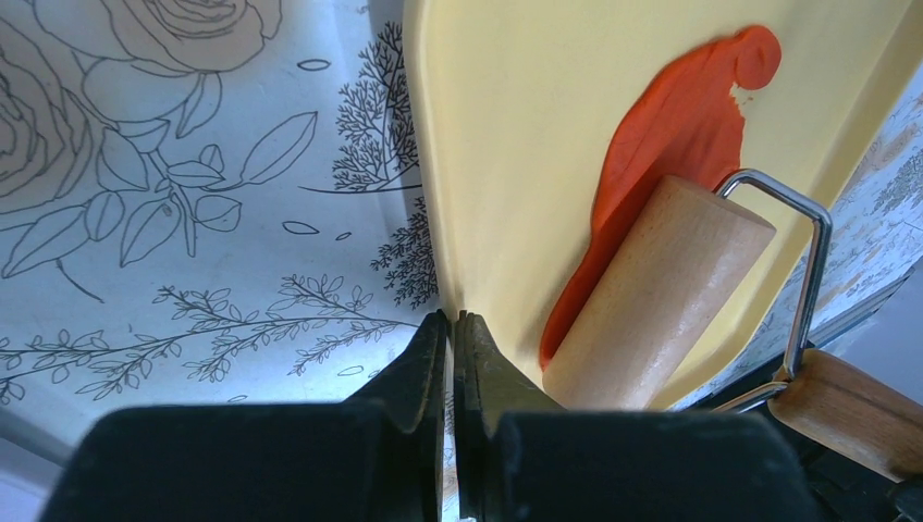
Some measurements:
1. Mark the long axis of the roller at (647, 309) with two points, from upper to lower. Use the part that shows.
(729, 199) and (570, 412)
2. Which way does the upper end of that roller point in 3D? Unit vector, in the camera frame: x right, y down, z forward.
x=0.45, y=-0.82, z=-0.35
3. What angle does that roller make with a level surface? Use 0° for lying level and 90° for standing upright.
2°
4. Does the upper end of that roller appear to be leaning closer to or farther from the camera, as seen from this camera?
closer
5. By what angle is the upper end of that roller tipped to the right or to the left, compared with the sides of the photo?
37° right
